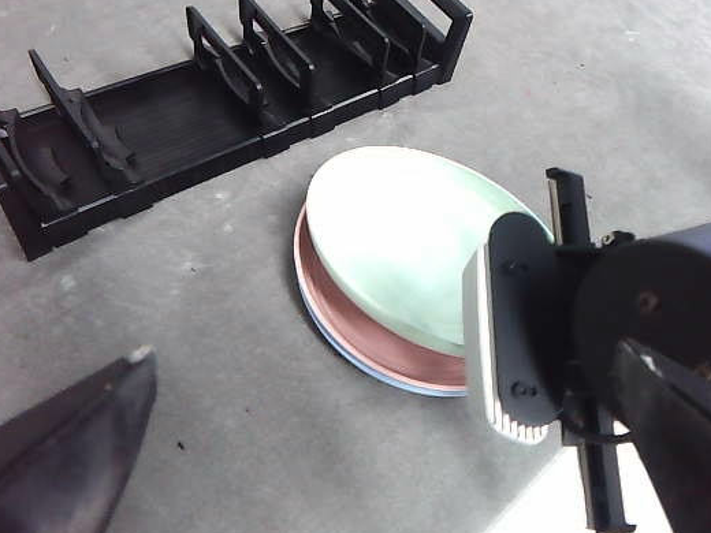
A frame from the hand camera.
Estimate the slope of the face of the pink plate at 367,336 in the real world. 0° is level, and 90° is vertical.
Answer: 6°
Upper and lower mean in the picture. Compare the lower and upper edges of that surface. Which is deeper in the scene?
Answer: the upper edge
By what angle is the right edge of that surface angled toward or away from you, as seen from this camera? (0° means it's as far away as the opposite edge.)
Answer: 9° away from me
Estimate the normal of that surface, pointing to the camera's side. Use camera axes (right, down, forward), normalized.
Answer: (0.14, -0.43, -0.89)
